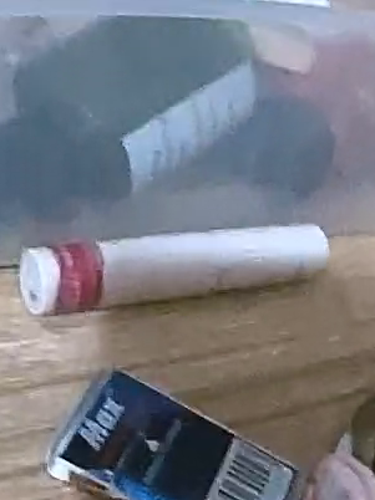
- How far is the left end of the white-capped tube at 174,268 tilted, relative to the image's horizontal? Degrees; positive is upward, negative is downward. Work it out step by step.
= Ends: left 20,289; right 328,247
Result: -8
